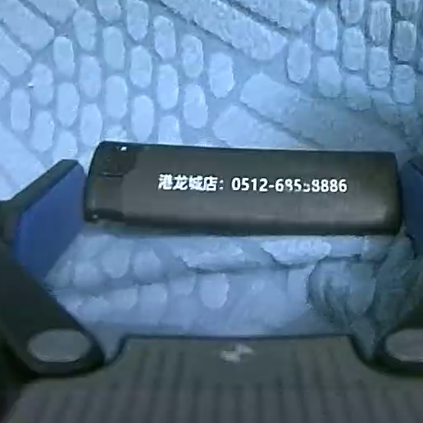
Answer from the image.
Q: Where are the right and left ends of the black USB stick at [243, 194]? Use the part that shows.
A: [401, 199] and [85, 181]
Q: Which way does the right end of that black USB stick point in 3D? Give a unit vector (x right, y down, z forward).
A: x=1.00, y=0.07, z=-0.06
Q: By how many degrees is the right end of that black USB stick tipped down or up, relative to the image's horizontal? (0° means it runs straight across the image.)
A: 3 deg down
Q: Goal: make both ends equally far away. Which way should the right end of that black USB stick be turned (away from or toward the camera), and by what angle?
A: Turn it 1 deg away from the camera
